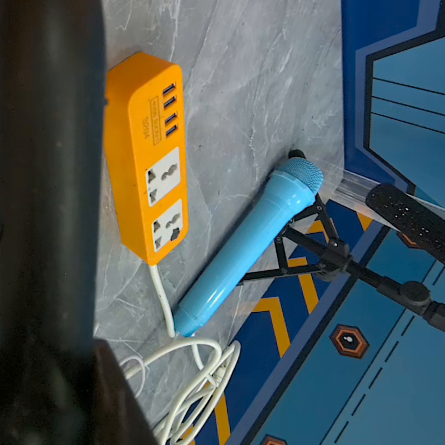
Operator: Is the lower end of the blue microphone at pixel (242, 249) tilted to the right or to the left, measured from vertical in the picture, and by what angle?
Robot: To the left by 38°.
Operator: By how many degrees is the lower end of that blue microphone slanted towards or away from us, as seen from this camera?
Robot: Towards us by 11°.
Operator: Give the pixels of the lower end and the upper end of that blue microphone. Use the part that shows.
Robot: (177, 332) and (311, 162)
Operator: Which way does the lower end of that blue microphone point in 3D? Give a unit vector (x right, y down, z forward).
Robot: (-0.61, 0.76, -0.20)
